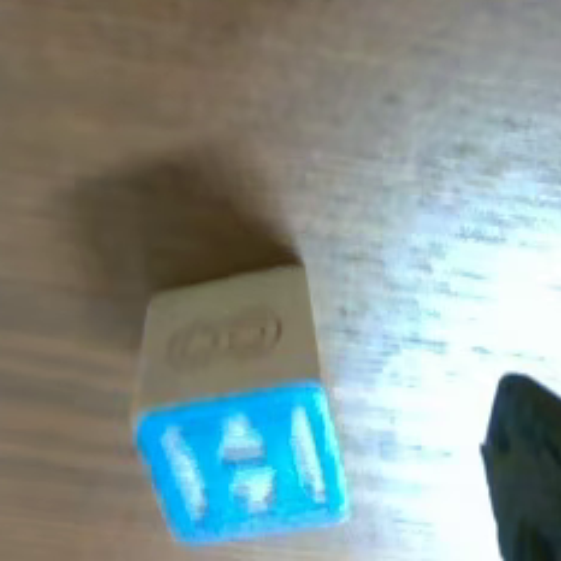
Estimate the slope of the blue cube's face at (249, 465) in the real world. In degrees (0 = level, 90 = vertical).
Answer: 3°
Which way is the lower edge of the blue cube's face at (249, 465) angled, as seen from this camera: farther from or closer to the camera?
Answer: farther
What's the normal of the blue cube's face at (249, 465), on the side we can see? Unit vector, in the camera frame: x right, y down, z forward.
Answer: (0.02, 0.55, -0.84)
